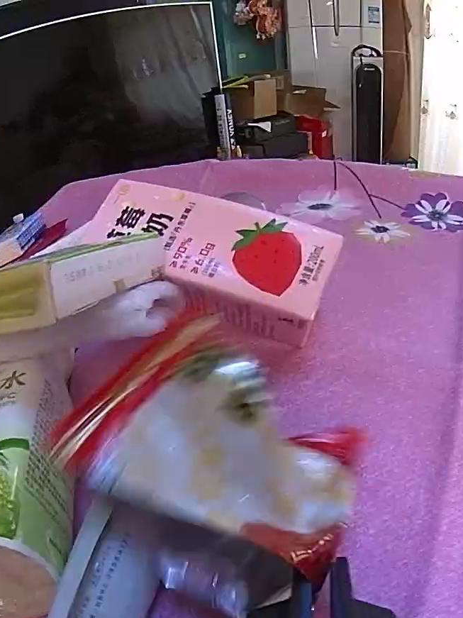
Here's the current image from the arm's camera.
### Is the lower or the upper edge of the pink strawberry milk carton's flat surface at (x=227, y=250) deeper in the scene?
upper

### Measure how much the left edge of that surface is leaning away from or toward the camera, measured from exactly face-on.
away by 3°

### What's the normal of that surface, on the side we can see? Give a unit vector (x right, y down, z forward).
x=-0.04, y=-0.44, z=-0.90

